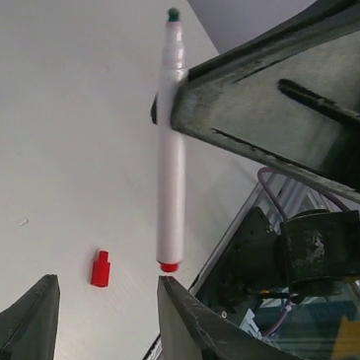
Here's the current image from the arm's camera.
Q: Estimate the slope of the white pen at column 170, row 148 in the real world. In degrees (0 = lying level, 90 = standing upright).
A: 28°
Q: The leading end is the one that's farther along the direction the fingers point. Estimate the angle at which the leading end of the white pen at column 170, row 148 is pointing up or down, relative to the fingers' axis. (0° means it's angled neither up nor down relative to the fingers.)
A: 65° up
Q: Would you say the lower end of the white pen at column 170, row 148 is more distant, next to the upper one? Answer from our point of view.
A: Yes
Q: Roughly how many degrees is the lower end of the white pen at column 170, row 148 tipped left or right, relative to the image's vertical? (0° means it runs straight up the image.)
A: 1° right
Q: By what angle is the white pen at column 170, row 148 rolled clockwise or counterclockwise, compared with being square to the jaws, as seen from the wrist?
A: 4° counterclockwise
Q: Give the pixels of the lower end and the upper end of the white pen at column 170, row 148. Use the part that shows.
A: column 171, row 271 and column 168, row 8
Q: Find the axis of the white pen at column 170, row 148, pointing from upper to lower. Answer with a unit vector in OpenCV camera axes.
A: (0.01, 0.96, 0.29)
